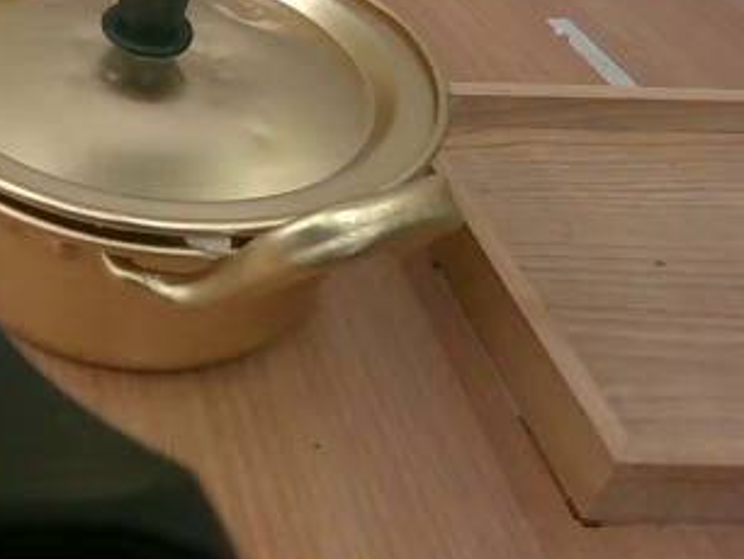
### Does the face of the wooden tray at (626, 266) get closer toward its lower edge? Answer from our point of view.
Yes

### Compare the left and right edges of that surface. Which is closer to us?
Left

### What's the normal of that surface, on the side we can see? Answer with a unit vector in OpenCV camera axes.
[0.27, -0.70, -0.67]

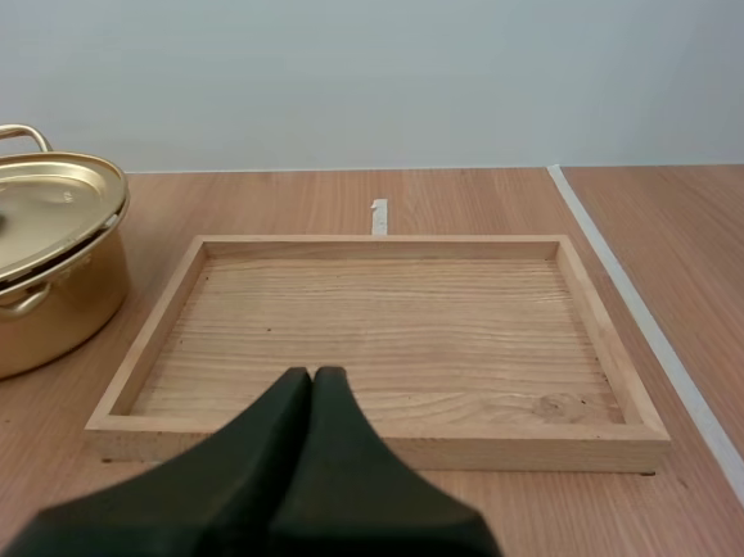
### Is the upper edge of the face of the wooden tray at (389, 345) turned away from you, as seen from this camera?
Yes

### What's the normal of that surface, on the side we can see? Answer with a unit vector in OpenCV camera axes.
[-0.03, -0.78, -0.63]

